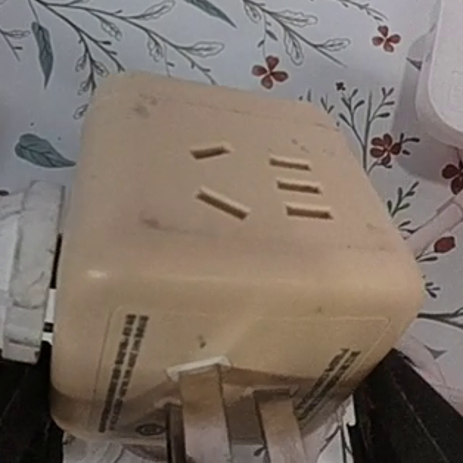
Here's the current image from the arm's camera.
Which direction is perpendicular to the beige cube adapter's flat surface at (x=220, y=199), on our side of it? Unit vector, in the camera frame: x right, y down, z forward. [0.28, -0.66, -0.70]
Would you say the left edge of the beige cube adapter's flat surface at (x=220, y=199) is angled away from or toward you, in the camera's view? toward
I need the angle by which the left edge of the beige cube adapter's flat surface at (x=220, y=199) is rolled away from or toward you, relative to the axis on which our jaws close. 15 degrees toward
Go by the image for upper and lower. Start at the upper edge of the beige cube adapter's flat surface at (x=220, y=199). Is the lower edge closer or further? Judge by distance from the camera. closer
